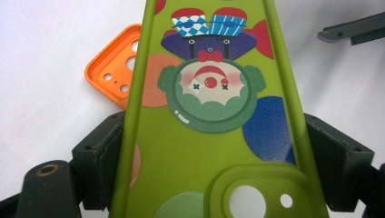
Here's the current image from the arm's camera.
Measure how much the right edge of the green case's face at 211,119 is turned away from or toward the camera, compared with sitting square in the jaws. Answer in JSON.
{"direction": "toward", "degrees": 2}
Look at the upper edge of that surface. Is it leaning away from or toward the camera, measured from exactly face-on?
away
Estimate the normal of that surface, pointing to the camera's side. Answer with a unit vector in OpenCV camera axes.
x=-0.03, y=-0.39, z=-0.92
